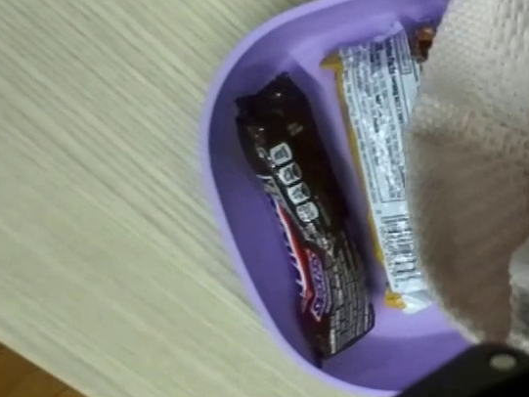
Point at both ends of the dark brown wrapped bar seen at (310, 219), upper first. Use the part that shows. (263, 80) and (355, 353)
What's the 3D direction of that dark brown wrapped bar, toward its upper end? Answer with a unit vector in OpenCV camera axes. [-0.31, -0.89, -0.34]
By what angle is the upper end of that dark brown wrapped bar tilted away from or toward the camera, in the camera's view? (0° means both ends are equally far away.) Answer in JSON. {"direction": "toward", "degrees": 23}
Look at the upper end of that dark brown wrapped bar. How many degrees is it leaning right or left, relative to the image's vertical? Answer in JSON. {"direction": "left", "degrees": 19}
